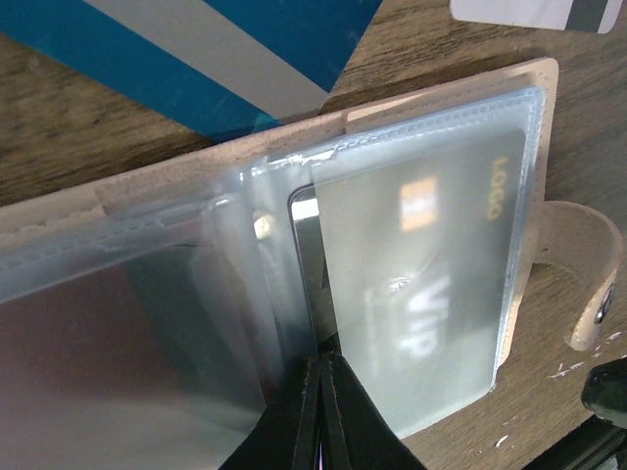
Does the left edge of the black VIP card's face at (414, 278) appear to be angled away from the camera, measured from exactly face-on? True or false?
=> false
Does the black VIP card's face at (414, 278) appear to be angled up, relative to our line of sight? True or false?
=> false
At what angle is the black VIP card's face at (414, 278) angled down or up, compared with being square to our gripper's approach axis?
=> 2 deg down
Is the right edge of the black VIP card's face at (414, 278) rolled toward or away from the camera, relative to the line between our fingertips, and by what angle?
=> 25 deg away
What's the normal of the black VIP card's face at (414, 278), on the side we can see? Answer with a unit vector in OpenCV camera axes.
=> (0.41, 0.39, -0.82)
